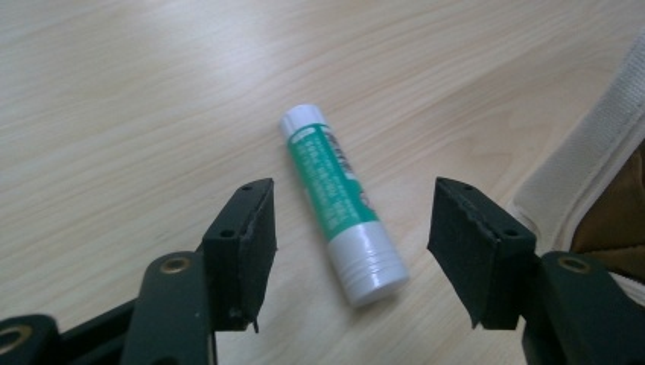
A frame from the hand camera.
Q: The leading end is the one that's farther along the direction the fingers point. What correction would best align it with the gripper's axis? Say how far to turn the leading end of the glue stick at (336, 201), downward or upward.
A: turn it 41° downward
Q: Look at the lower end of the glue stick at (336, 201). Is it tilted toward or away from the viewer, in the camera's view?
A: toward the viewer
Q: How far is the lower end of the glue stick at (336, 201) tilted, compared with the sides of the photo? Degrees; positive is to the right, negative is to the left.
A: 25
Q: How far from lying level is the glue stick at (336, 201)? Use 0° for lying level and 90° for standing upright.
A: 0°
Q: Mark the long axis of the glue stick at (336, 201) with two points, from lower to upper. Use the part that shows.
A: (381, 298) and (293, 108)
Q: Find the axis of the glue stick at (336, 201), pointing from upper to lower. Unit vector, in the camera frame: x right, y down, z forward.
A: (0.36, 0.80, -0.49)
